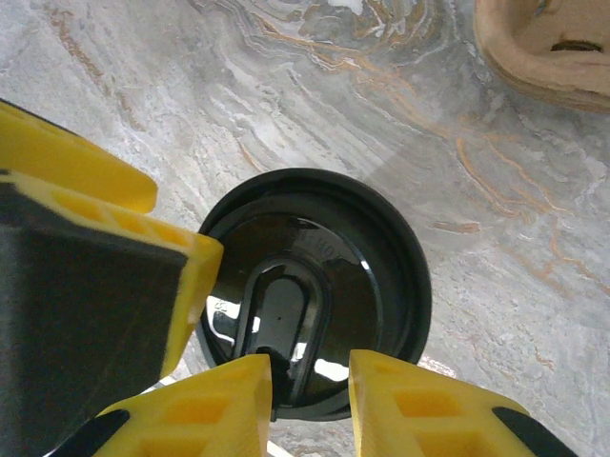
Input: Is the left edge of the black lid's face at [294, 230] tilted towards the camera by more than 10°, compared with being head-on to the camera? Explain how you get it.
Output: Normal (right, down, forward): (-0.32, -0.01, -0.95)
Result: No.
